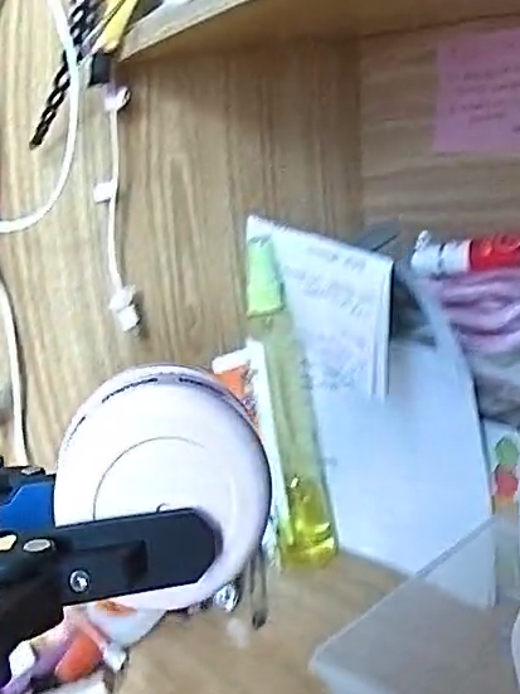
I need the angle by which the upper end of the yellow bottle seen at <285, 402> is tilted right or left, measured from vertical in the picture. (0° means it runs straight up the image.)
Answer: Left by 10 degrees
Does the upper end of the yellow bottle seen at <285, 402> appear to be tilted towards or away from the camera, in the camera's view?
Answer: Towards
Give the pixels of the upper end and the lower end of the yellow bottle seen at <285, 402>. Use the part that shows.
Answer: <261, 237> and <322, 565>
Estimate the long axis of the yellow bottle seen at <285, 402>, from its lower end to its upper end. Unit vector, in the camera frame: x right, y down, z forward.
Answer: x=-0.20, y=-0.96, z=-0.21
